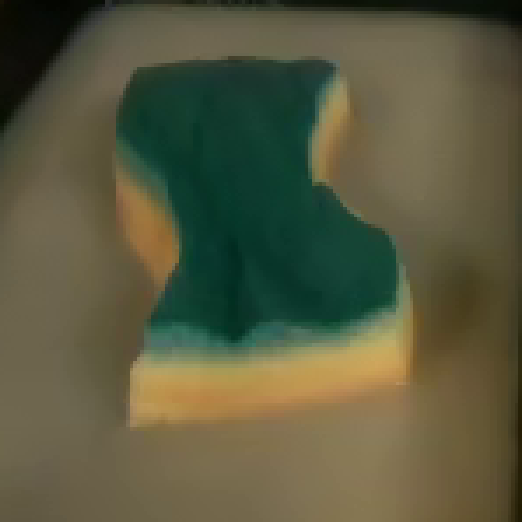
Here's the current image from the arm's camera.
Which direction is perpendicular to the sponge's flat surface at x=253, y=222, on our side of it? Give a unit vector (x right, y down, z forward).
[-0.09, -0.70, -0.71]

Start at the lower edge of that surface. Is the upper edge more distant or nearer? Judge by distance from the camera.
more distant

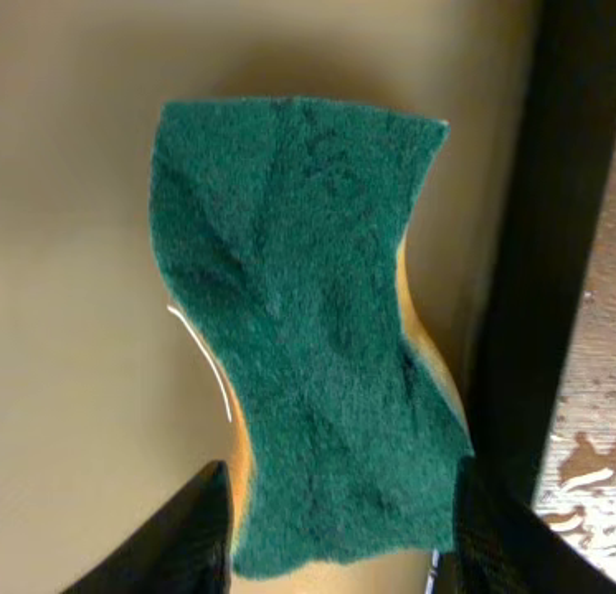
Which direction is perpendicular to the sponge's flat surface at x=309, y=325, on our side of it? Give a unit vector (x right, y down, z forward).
[0.07, 0.15, -0.99]

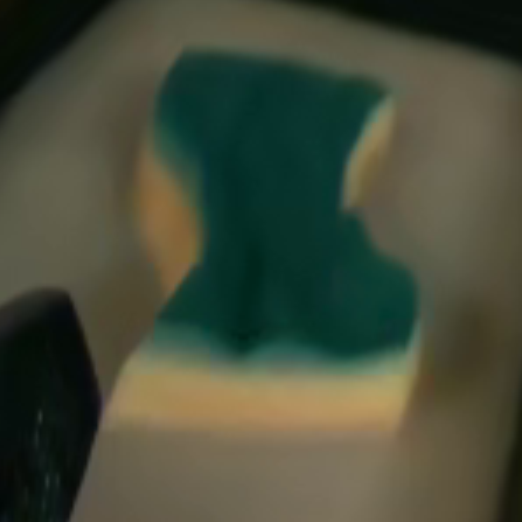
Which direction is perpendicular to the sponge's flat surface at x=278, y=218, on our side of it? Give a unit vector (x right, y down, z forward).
[0.10, -0.69, -0.72]

